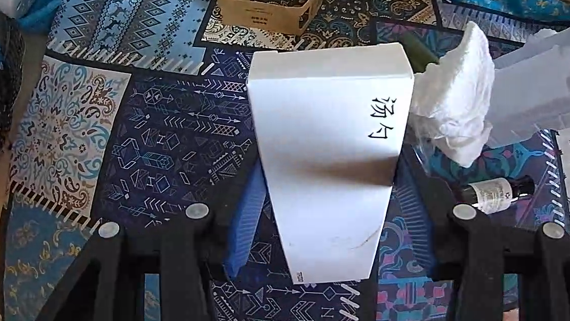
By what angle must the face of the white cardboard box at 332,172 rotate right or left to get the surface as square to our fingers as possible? turn it 4 degrees left
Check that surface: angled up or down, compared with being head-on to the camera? down
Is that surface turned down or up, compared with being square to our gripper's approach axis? down
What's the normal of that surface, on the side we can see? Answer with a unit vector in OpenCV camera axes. [-0.05, 0.73, -0.68]
